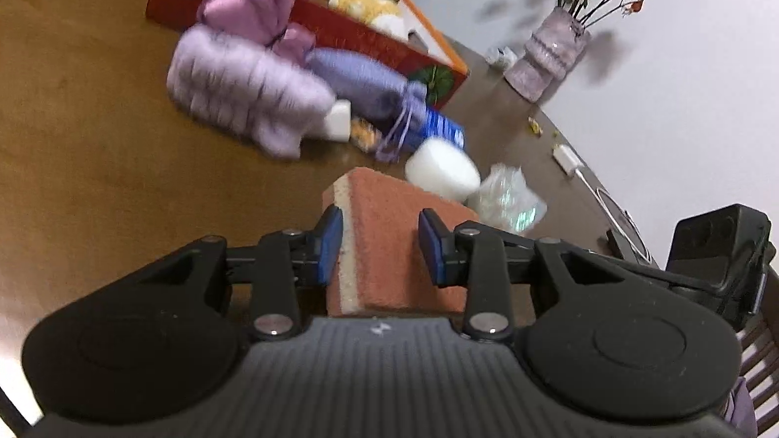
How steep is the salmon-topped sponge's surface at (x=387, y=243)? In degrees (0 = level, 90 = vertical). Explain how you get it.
Normal (right, down, forward): x=0.57, y=-0.58, z=-0.58
Up: x=0.55, y=-0.57, z=-0.61
Result: 2 degrees
